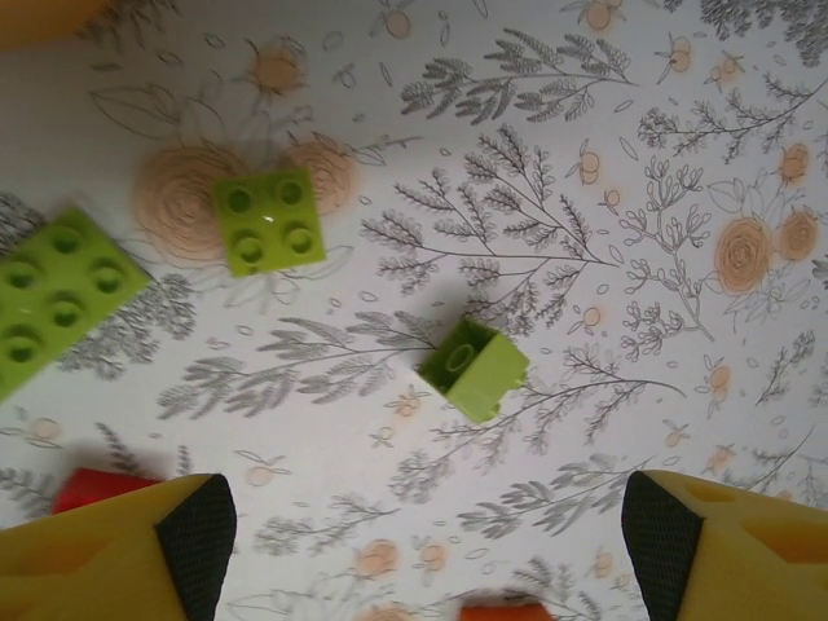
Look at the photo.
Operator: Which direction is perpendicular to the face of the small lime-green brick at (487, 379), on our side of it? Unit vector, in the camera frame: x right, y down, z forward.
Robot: x=0.31, y=0.17, z=-0.93
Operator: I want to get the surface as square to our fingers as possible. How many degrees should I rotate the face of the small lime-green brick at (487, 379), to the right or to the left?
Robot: turn it 20 degrees left
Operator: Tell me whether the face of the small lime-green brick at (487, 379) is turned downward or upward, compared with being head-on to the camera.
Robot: down
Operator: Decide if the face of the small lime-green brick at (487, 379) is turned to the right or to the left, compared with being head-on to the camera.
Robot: right
